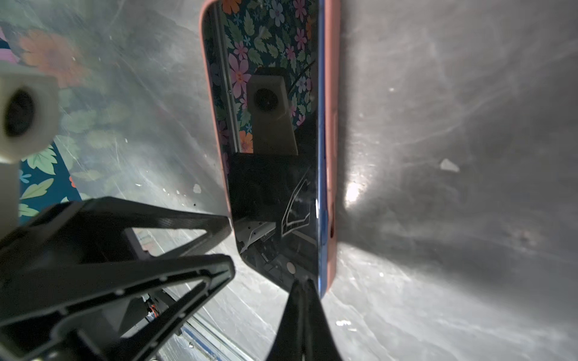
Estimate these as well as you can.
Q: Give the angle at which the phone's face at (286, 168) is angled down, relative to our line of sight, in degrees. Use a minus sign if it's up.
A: 15
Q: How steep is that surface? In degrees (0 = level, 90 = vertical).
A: 6 deg
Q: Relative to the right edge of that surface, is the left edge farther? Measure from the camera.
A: yes
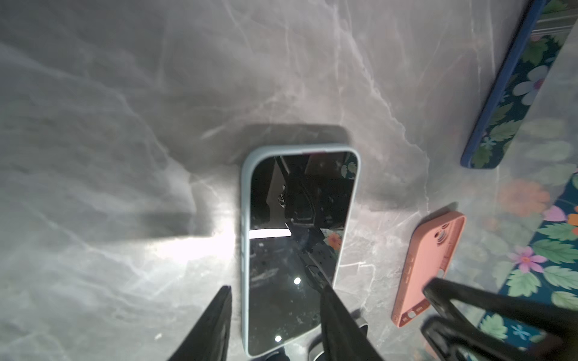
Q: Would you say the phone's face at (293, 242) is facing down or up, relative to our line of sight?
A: down
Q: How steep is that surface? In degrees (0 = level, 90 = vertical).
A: 2 deg
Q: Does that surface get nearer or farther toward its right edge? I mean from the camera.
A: farther
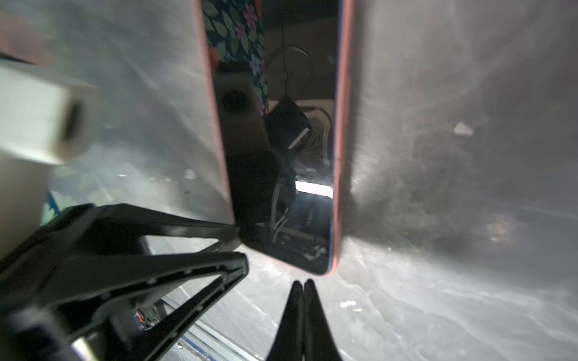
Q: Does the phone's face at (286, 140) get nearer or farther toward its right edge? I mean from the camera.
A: nearer
